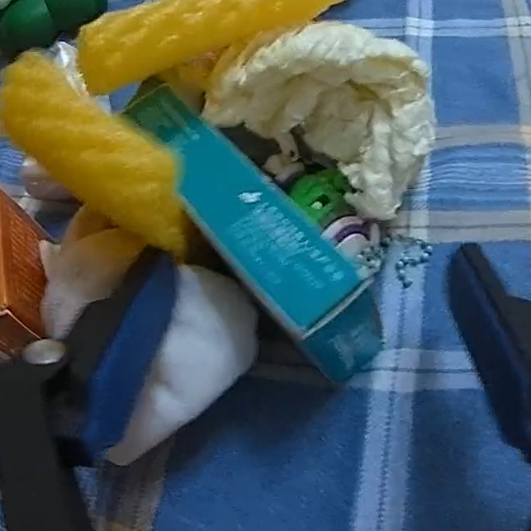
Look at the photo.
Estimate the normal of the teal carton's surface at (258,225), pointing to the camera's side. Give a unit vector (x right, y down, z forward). (-0.23, -0.40, -0.89)
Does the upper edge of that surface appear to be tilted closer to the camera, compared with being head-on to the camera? no
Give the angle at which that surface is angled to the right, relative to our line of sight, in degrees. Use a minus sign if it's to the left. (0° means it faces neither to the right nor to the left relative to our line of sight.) -16
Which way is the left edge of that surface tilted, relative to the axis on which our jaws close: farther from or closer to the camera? farther
